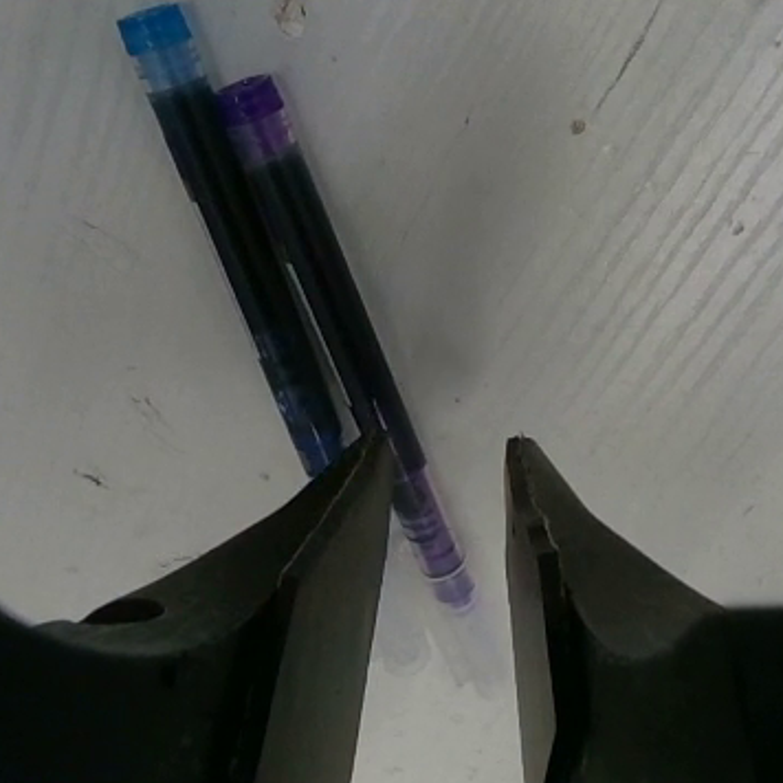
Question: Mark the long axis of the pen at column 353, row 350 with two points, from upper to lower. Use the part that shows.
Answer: column 239, row 81 and column 464, row 610

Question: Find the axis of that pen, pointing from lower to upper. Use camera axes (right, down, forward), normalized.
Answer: [-0.33, -0.79, -0.52]

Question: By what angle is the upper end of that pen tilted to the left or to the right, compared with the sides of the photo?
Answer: to the left by 23 deg

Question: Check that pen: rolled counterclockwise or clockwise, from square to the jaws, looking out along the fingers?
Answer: counterclockwise

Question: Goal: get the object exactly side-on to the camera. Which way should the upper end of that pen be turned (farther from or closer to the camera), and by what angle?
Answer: turn it farther from the camera by 31 deg

